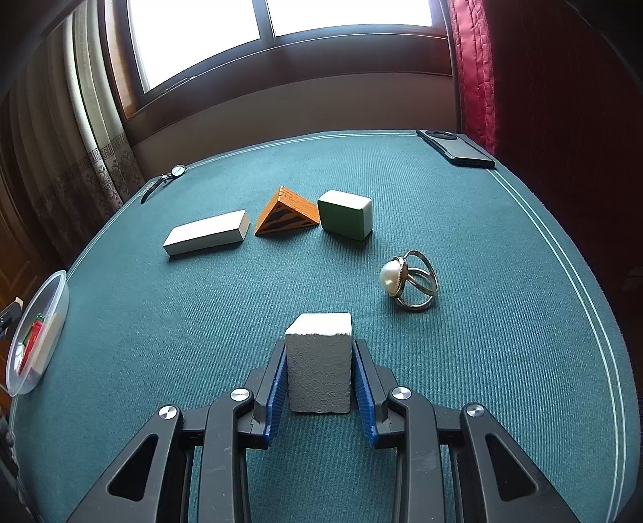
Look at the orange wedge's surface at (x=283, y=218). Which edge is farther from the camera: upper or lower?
The lower edge.
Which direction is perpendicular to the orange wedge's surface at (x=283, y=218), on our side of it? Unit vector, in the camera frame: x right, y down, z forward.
[0.04, 0.66, -0.75]
